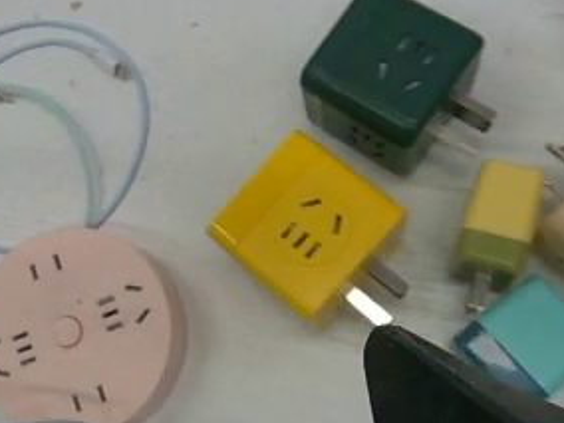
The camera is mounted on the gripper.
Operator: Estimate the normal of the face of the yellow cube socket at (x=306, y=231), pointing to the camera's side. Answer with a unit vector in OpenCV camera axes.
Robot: x=-0.12, y=-0.26, z=-0.96
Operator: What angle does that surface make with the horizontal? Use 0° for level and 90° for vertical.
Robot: 0°.
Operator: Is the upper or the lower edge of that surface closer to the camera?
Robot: Lower.
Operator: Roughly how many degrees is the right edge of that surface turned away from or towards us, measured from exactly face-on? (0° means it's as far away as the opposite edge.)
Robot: 5° towards.
